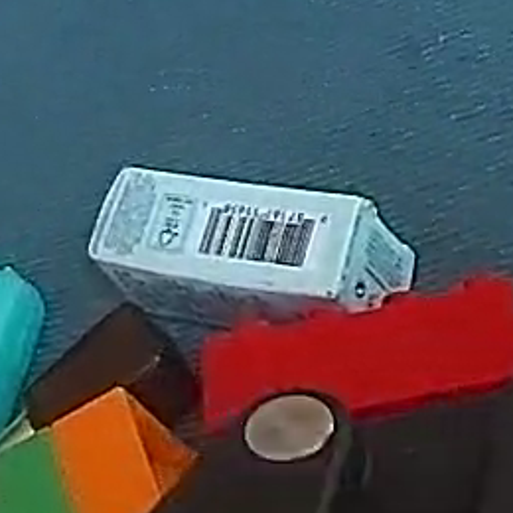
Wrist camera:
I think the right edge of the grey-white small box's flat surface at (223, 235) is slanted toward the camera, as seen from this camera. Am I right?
Yes

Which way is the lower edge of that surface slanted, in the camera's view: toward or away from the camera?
Toward

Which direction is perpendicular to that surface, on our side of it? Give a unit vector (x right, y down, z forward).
x=-0.43, y=-0.51, z=-0.75

